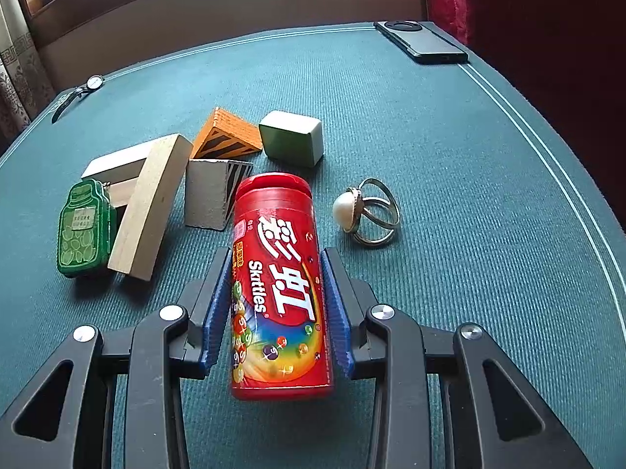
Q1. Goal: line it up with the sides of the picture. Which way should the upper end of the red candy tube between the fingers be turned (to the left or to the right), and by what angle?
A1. Turn it 1° to the right.

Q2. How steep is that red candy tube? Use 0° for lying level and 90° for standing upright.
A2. 10°.

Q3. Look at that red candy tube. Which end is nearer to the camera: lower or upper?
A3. The lower end.

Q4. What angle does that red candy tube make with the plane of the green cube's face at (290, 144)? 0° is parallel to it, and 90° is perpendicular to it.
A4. 58°.

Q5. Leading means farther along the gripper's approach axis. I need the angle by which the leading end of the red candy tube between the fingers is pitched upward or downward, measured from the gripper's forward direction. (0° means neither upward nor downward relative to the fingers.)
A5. 38° upward.

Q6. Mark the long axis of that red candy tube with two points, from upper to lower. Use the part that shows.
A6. (275, 173) and (280, 399)

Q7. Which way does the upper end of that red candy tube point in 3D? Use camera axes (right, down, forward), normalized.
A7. (-0.08, -0.90, 0.44)

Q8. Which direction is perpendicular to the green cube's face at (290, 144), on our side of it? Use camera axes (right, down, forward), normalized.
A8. (-0.44, 0.74, -0.51)

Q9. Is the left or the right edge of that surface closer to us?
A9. The right edge.

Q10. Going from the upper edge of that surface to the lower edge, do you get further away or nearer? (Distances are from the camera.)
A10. Further away.

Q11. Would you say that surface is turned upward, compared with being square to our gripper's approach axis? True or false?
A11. False.

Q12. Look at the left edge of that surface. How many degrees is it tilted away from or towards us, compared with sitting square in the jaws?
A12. 30° away from us.

